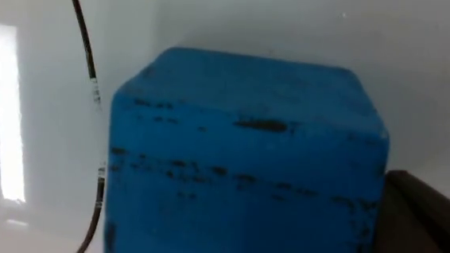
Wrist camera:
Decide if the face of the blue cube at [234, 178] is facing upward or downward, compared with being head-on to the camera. Downward
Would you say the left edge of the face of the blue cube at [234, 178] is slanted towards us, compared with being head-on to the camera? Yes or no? No
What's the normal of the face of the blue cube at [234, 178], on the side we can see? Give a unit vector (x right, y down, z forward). [-0.17, 0.27, -0.95]
